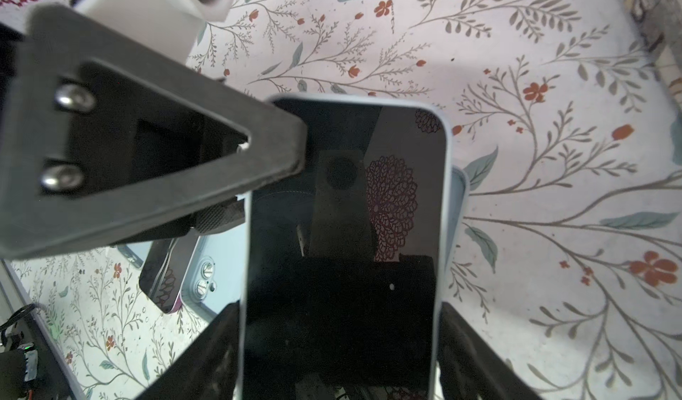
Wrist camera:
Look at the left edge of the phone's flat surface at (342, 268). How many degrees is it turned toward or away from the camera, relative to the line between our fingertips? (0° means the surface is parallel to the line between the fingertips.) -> 1 degree toward
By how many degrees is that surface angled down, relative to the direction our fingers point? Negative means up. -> -27
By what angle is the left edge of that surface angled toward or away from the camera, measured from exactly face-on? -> 2 degrees toward
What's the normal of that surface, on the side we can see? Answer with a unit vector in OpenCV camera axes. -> x=0.03, y=0.05, z=-1.00
